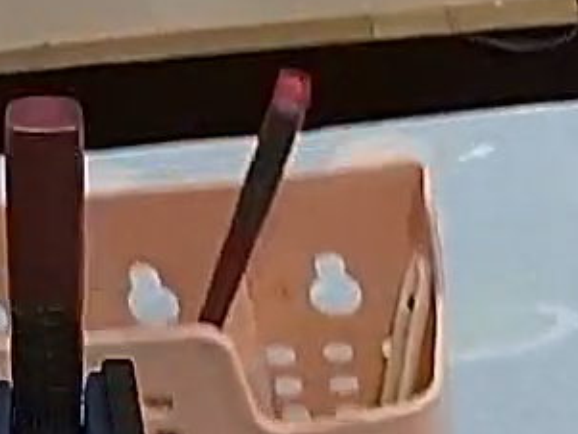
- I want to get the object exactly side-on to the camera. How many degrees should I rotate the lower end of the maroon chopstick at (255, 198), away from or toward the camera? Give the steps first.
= Ends: lower (209, 326); upper (300, 70)
Axis, upper to lower (right, down, forward): [-0.26, 0.67, 0.70]
Result: turn it 45° toward the camera
